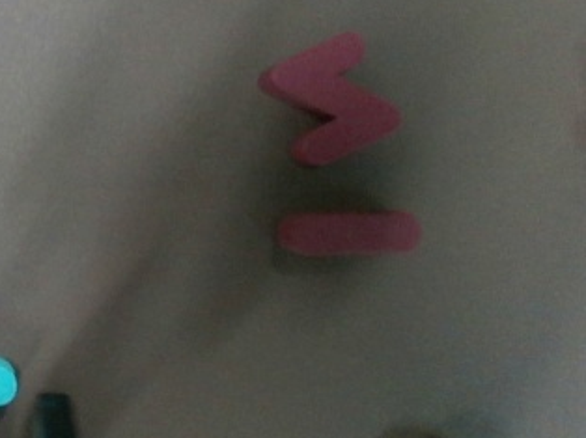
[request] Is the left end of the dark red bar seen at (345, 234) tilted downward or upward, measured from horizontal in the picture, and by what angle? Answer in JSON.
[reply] {"direction": "down", "degrees": 2}
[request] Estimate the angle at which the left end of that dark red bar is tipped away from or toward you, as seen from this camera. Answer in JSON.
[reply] {"direction": "toward", "degrees": 24}
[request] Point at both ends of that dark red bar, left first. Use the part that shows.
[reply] (276, 236) and (419, 232)
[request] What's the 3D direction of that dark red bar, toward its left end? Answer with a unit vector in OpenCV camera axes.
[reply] x=-0.94, y=0.04, z=-0.35
